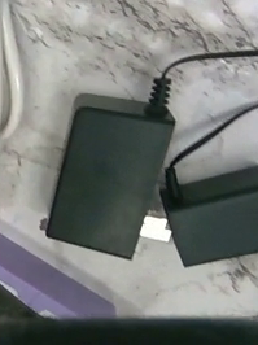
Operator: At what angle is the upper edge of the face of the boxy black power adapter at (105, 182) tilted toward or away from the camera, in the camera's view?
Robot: Toward the camera by 22°.
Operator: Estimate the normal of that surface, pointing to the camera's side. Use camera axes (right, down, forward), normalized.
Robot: (0.07, 0.36, -0.93)
